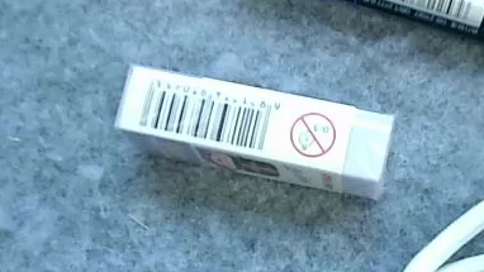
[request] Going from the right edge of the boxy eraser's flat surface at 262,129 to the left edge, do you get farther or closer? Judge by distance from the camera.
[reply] Farther.
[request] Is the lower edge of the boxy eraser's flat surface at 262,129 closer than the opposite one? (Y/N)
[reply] Y
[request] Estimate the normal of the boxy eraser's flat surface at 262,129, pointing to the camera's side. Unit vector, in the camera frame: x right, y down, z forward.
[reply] x=-0.18, y=-0.32, z=-0.93
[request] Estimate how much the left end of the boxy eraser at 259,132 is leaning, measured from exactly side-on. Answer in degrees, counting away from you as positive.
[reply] 13
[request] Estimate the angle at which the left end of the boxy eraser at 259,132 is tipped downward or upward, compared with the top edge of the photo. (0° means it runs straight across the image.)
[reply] Upward by 12°.
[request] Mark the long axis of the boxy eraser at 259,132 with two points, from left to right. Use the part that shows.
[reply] 116,101 and 389,160
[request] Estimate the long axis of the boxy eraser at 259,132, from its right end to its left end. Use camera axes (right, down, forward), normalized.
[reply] x=-0.95, y=-0.18, z=0.24
